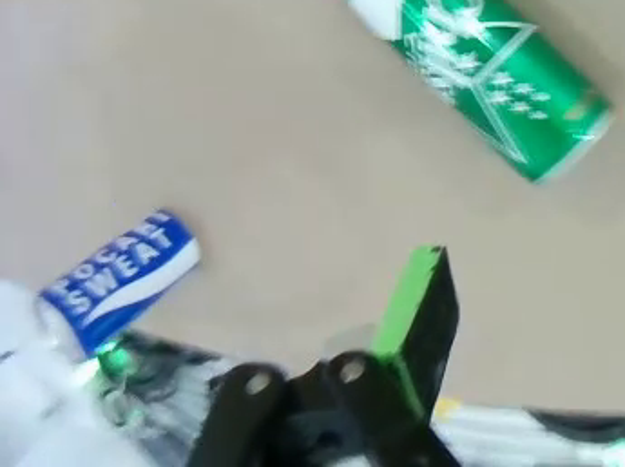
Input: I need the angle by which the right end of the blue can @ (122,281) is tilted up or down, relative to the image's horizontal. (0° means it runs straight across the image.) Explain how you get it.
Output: Ends: right (187,228); left (58,333)
Result: 39° up.
